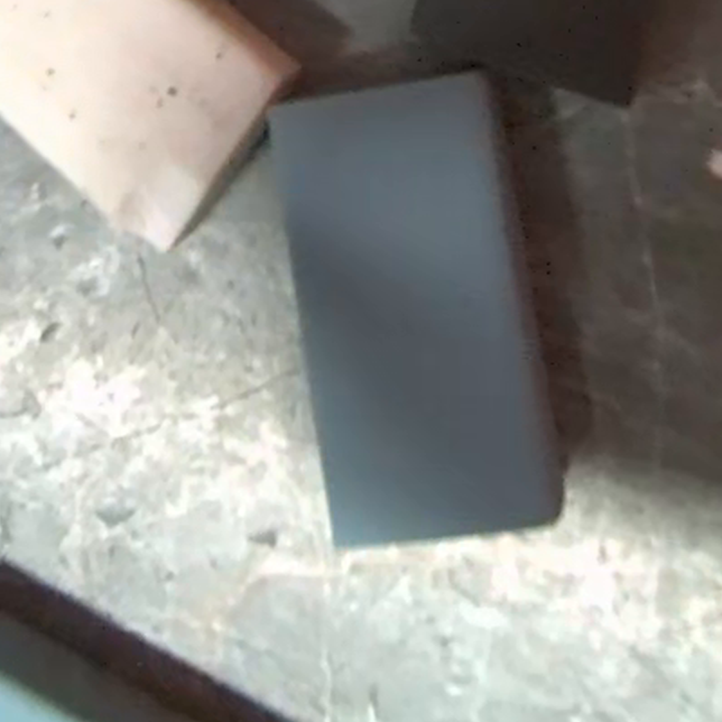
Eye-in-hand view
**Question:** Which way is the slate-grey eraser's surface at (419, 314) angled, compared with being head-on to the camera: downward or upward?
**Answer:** downward

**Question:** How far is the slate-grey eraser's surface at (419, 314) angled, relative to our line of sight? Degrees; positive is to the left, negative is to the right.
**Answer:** 12

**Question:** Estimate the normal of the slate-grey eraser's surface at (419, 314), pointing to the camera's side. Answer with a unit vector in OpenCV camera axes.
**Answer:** [-0.24, 0.32, -0.92]

